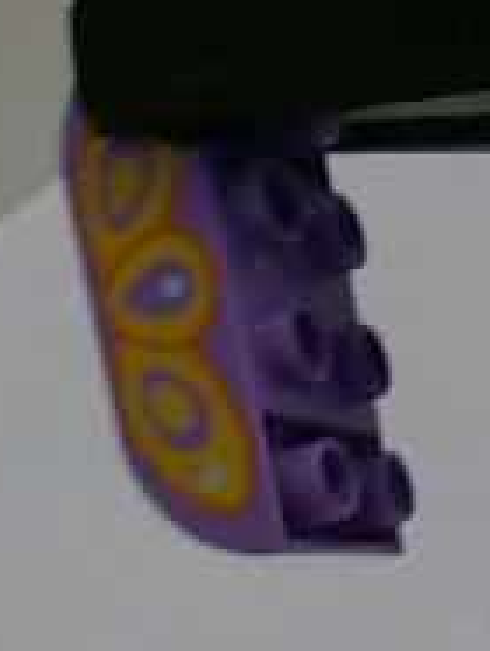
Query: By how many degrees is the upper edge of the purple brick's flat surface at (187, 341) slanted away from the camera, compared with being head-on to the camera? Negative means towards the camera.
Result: 7
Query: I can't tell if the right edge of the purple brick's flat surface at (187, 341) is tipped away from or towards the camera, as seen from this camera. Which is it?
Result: Towards
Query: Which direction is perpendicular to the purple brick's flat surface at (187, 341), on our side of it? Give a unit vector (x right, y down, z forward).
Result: [-0.55, -0.11, -0.83]
